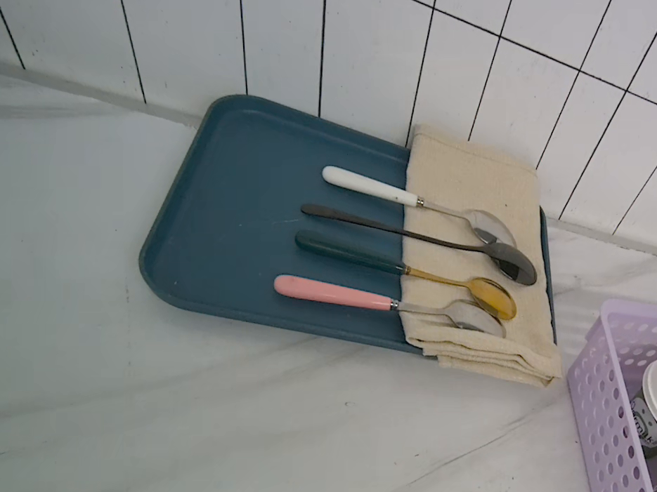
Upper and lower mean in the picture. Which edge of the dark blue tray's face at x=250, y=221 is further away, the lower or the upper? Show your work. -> Normal (right, down, forward): (0.08, -0.68, -0.73)
Result: the upper edge
